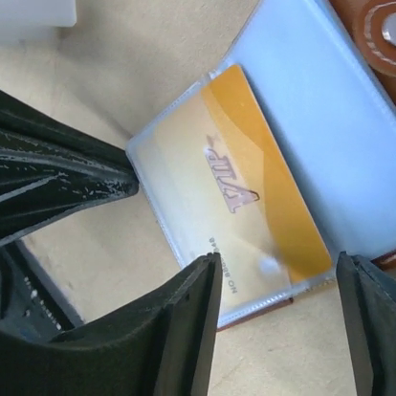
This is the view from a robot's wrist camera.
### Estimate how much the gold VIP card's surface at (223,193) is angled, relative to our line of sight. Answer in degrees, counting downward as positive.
15

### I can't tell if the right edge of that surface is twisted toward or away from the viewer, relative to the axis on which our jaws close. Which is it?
Toward

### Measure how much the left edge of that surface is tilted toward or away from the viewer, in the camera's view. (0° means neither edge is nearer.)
42° away

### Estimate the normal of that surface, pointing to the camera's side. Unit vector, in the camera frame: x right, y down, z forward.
[-0.69, 0.20, -0.69]

